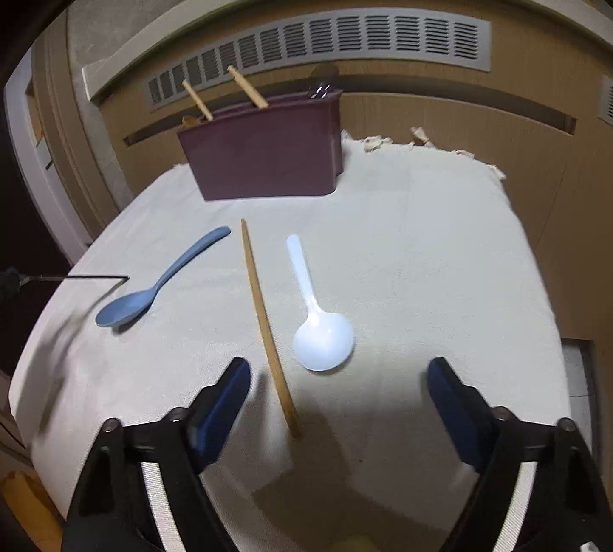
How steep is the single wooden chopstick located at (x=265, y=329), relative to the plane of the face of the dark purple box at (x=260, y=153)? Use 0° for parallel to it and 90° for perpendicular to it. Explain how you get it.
Ends: upper (x=242, y=218); lower (x=298, y=437)
Axis, lower to upper (right, down, forward): [-0.29, -0.65, 0.70]
Other normal: [-0.27, 0.73, -0.62]
Result: 57 degrees
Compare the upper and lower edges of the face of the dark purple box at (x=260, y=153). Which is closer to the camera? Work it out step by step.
Normal (right, down, forward): [-0.27, 0.73, -0.62]
Result: upper
